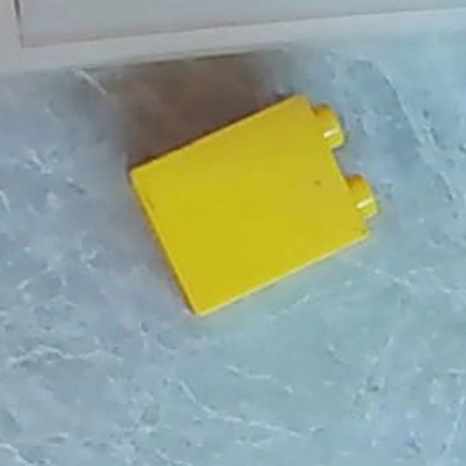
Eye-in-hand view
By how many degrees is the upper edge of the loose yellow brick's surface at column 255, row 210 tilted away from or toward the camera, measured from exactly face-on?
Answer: 2° away
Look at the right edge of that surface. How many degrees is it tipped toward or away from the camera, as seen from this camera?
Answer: 6° away
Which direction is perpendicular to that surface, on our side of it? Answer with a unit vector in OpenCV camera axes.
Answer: x=0.08, y=-0.02, z=-1.00
